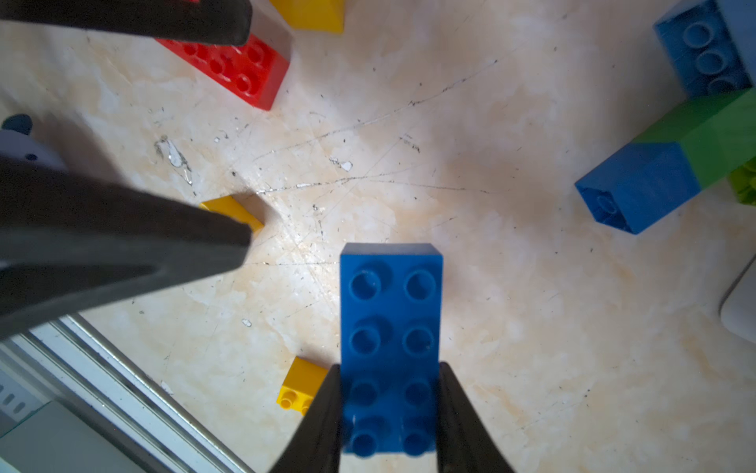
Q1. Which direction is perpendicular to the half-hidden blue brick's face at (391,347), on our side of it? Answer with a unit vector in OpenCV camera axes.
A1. (-0.01, 0.09, -1.00)

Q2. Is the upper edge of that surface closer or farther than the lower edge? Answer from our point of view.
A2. Closer.

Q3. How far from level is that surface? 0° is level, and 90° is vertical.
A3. 11 degrees.

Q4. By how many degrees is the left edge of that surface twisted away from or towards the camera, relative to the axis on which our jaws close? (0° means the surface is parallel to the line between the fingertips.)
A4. 0 degrees.

